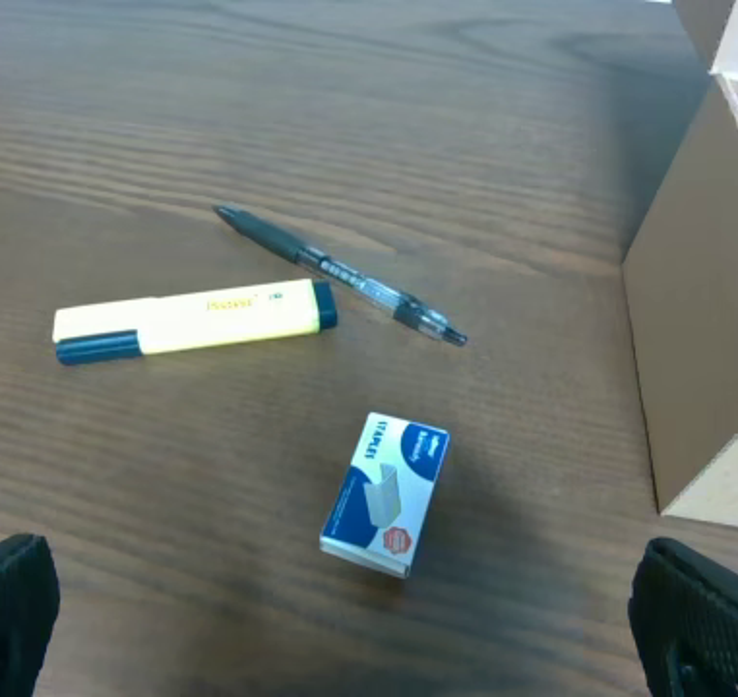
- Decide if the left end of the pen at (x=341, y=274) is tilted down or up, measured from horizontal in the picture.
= up
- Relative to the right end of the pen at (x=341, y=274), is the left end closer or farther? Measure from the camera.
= farther
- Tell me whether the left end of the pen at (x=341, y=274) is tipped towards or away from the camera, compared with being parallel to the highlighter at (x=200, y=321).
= away
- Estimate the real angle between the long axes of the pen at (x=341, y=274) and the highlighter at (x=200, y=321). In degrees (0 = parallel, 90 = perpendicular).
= 47 degrees
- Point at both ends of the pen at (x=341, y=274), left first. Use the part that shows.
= (x=213, y=206) and (x=466, y=340)
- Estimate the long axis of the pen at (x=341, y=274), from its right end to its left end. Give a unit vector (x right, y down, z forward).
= x=-0.83, y=-0.47, z=0.31
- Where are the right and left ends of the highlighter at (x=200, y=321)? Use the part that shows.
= (x=335, y=303) and (x=53, y=339)
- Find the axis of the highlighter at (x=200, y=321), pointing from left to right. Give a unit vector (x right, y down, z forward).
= x=0.97, y=-0.13, z=0.20
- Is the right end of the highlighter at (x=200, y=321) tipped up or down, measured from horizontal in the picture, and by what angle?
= up by 7 degrees
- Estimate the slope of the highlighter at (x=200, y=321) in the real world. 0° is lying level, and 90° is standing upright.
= 1 degree
